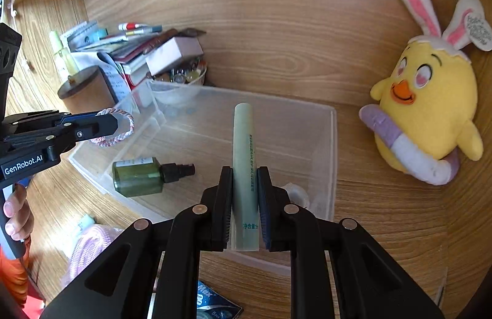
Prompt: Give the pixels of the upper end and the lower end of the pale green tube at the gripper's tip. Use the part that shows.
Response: 241,102 and 246,251

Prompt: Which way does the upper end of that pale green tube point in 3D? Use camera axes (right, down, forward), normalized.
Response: (-0.04, -0.86, 0.51)

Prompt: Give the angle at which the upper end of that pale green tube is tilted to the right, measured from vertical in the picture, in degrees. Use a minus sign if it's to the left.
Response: -2

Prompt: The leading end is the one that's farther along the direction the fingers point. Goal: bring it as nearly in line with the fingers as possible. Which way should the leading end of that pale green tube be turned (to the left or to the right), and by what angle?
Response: turn it 2° right

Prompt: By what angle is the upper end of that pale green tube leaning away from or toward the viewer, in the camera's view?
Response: 30° away

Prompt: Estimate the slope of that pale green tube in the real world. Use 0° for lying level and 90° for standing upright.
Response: 6°

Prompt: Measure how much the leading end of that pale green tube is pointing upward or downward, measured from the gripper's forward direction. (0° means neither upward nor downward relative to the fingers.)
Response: 35° up

